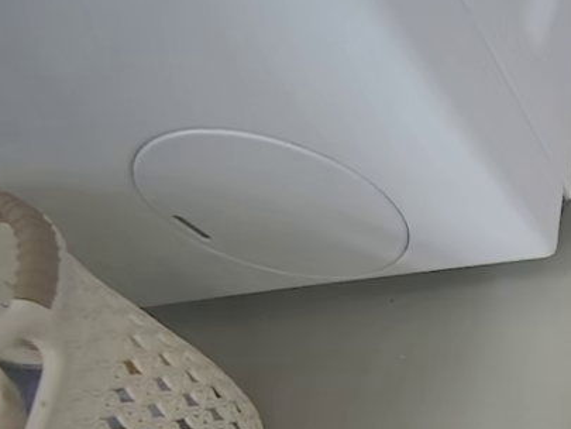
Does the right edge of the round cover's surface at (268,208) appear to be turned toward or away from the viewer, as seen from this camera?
Toward.
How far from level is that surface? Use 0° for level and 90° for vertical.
89 degrees.
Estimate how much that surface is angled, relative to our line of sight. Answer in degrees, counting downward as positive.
58
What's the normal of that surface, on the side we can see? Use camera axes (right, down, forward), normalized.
x=-0.25, y=0.82, z=-0.51
